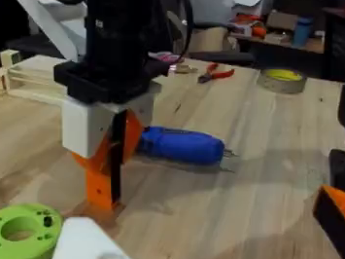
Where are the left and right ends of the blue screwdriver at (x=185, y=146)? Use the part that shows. (x=138, y=138) and (x=232, y=154)
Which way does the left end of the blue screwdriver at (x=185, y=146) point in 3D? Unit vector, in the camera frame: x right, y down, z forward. x=-0.97, y=-0.16, z=0.18
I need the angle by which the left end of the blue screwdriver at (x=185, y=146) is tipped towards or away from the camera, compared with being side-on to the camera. away by 8°
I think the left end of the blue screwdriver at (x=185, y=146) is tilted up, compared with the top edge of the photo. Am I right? yes
